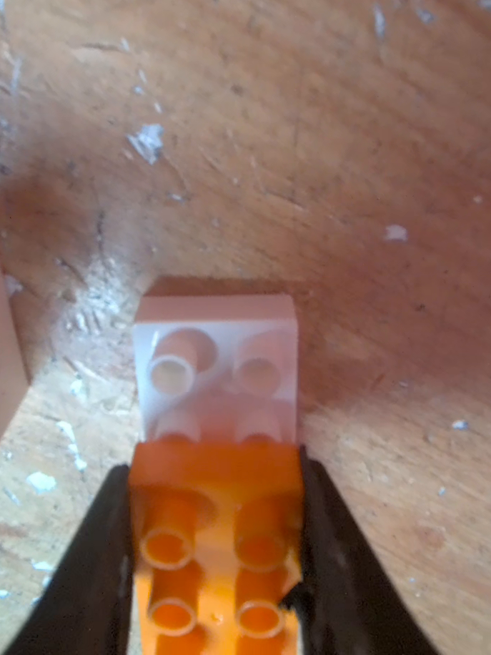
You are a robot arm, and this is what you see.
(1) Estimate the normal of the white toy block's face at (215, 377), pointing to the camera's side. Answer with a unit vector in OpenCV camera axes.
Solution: [0.04, 0.35, -0.94]
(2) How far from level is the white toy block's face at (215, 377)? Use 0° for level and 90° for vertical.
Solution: 12 degrees
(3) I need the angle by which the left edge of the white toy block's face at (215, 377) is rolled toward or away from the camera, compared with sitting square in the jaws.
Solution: 0 degrees
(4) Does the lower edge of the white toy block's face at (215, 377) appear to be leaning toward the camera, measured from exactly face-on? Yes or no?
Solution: No
